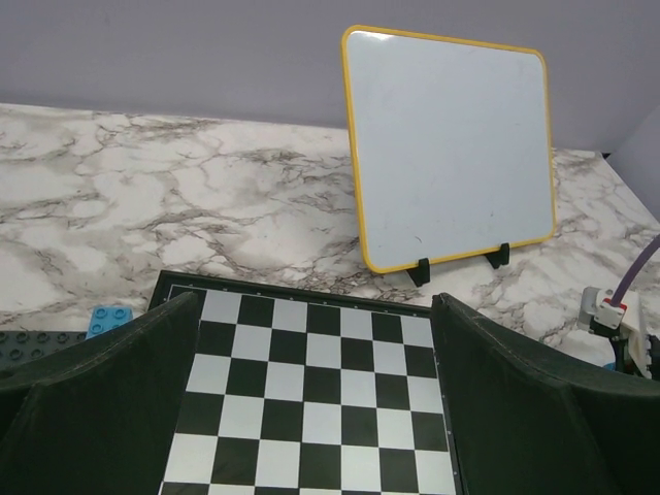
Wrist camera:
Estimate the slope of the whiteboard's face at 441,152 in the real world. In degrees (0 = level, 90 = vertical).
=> 40 deg
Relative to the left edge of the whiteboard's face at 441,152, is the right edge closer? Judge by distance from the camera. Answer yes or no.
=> no
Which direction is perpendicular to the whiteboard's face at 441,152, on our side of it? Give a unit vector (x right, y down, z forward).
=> (0.45, 0.04, -0.89)
